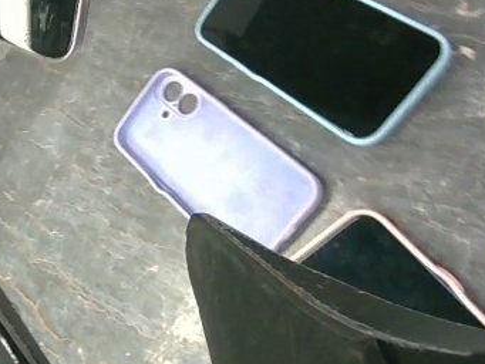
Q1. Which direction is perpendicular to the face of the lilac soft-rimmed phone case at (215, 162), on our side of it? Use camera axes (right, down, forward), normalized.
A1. [-0.36, -0.16, -0.92]

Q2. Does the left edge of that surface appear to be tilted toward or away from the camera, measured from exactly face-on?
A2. Away

